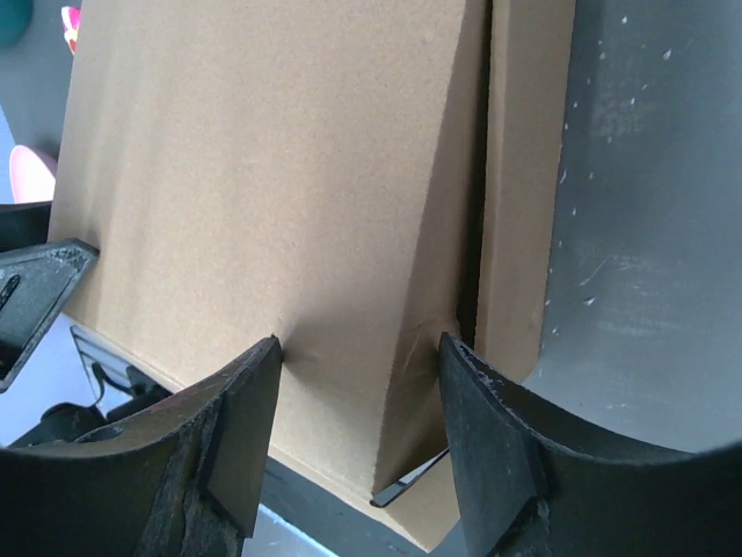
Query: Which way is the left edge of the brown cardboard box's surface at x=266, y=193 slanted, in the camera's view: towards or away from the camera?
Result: away
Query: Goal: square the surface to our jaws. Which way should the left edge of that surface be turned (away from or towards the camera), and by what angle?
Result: turn it towards the camera by 35°
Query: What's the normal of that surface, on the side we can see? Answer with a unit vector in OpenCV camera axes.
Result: [-0.57, -0.02, -0.82]
